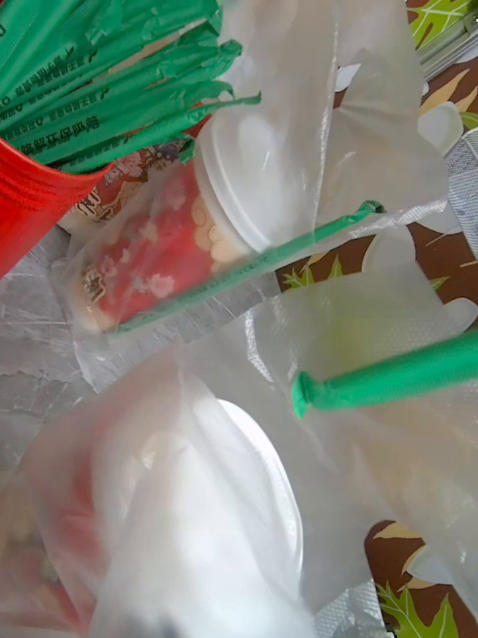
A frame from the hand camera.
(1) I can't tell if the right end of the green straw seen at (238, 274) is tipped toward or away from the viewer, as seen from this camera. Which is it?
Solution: Toward.
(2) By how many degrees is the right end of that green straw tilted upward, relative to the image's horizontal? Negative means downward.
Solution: 26
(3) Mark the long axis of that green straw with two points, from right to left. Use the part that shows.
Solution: (383, 205) and (116, 333)
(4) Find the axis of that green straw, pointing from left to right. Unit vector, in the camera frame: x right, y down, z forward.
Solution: x=0.82, y=-0.30, z=-0.49
